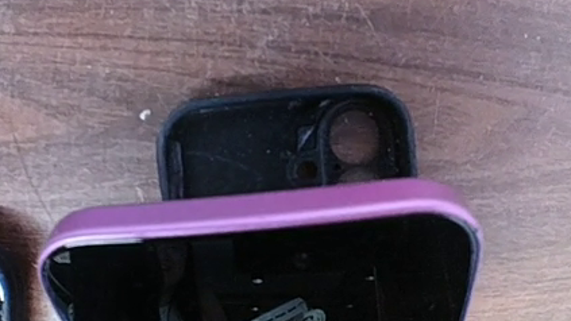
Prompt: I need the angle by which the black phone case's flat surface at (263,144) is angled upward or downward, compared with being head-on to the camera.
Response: 4° down

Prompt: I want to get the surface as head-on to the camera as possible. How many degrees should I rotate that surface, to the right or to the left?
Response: 0°

